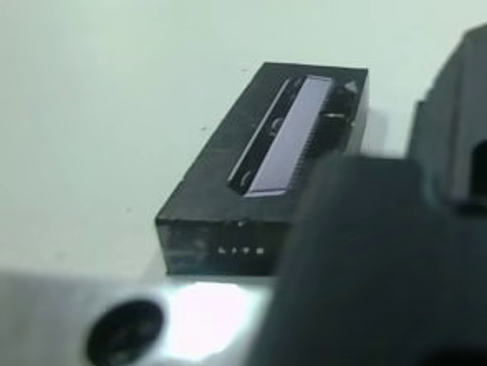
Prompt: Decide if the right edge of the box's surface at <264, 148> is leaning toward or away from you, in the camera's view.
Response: toward me

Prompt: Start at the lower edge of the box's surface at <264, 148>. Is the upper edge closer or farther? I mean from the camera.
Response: farther

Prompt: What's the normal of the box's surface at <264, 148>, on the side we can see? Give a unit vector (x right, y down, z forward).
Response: x=-0.14, y=-0.77, z=-0.62

